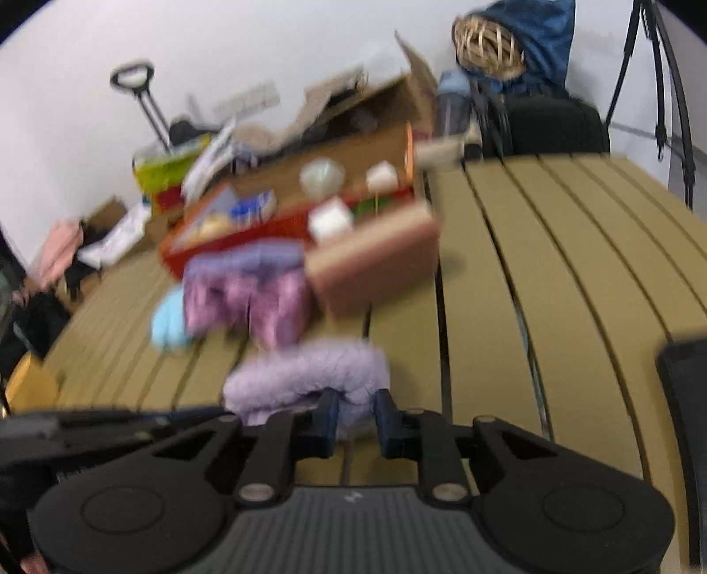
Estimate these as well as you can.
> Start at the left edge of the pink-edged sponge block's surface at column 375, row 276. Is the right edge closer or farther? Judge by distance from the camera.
farther
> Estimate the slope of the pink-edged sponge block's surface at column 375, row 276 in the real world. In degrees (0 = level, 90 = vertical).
68 degrees
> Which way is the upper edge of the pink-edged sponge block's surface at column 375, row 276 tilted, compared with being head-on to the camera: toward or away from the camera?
toward
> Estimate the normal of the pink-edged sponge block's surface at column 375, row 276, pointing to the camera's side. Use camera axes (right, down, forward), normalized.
[0.39, 0.76, -0.52]
